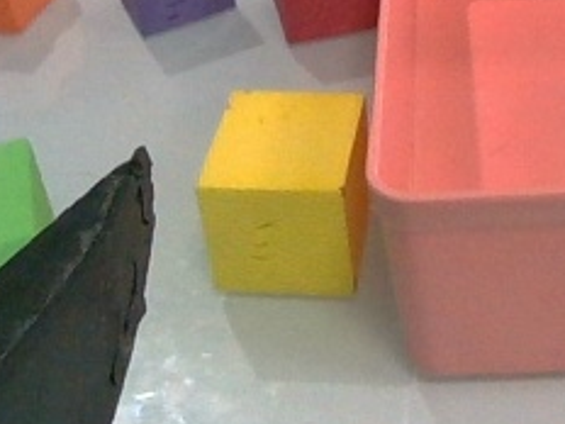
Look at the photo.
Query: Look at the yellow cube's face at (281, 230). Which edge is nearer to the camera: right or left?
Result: right
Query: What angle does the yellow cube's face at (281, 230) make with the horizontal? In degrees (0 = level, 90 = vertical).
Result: 89 deg
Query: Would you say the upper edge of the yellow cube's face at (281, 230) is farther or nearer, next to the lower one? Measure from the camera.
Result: nearer
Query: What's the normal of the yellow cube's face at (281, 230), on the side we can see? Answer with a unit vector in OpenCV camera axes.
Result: x=-0.19, y=0.72, z=-0.67
